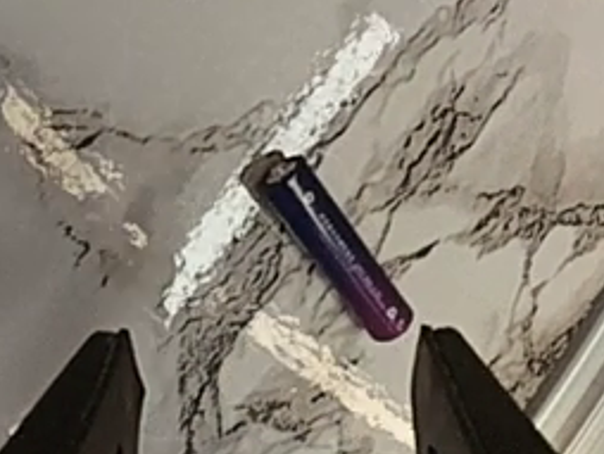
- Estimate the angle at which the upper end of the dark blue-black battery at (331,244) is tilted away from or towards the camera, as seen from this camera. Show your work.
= Ends: upper (264,152); lower (400,334)
Axis, lower to upper (right, down, forward): [-0.56, -0.76, -0.33]
Result: towards the camera by 22 deg
